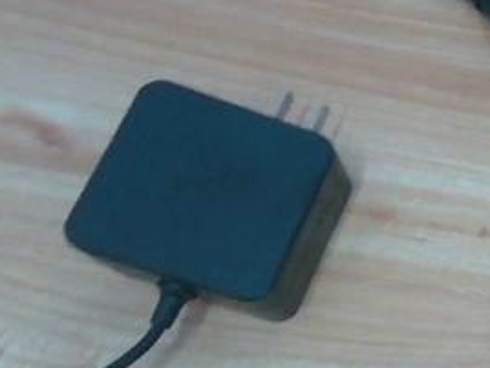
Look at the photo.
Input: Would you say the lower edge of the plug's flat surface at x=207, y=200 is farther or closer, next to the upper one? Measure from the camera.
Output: closer
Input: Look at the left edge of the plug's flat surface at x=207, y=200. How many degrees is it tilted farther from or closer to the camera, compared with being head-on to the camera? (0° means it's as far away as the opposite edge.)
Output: farther by 19°
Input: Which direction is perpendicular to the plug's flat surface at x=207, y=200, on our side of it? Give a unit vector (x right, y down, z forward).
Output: x=-0.28, y=-0.37, z=-0.88
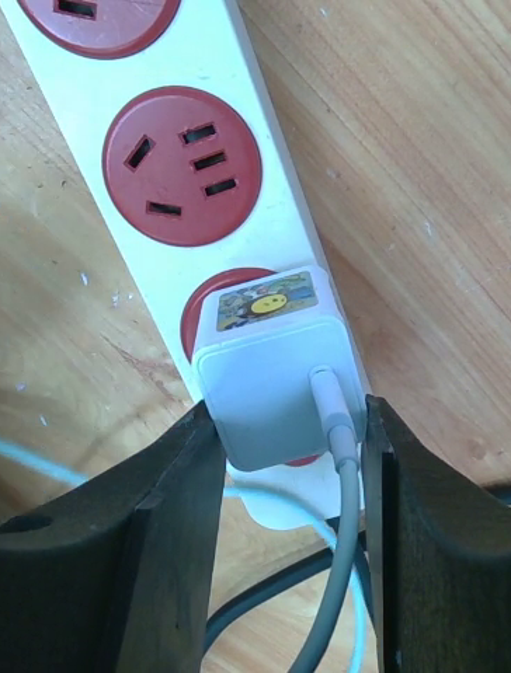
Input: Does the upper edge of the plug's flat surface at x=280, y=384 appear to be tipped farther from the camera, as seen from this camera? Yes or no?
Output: no
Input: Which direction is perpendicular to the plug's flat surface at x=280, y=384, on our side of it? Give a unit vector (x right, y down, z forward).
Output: x=0.05, y=0.37, z=-0.93
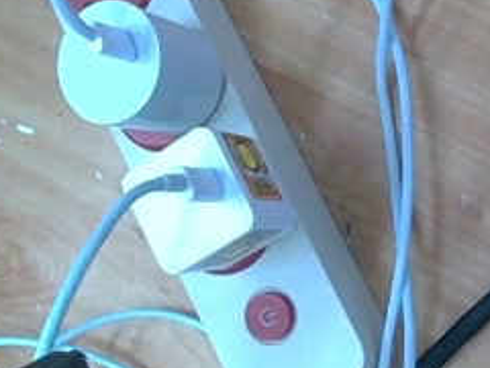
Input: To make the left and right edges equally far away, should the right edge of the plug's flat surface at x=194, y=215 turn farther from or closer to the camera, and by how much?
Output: turn it farther from the camera by 27°
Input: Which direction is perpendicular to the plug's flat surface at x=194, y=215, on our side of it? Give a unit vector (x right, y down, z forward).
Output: x=-0.40, y=0.01, z=-0.92
